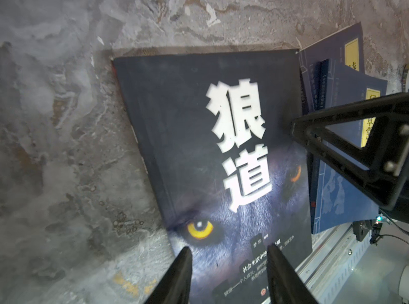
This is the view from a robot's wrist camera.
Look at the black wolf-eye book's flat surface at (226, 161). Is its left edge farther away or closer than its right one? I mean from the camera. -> closer
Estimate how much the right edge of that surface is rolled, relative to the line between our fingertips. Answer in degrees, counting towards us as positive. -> -29
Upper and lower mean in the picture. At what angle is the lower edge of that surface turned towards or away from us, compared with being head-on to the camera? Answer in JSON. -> {"direction": "away", "degrees": 8}
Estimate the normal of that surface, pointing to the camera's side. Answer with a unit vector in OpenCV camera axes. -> [0.36, 0.08, -0.93]
